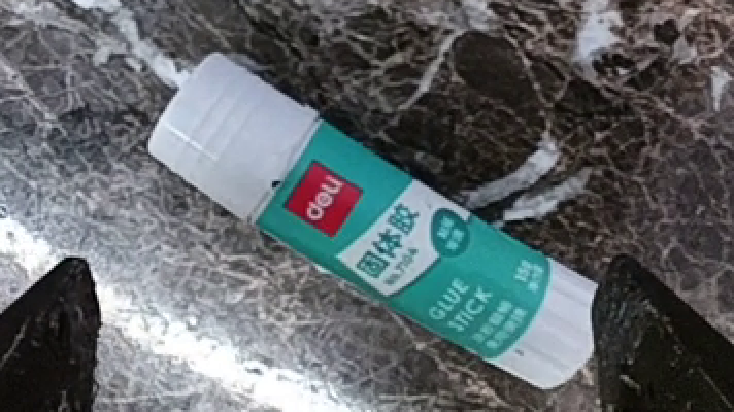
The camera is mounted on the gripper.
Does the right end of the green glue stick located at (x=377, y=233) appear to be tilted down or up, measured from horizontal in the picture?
Down

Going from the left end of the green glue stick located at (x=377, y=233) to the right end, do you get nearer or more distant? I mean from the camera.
More distant

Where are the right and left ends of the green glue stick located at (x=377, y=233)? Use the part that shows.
(x=590, y=355) and (x=174, y=96)

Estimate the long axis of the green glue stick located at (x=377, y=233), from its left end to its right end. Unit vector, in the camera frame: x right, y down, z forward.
(0.83, 0.54, 0.11)

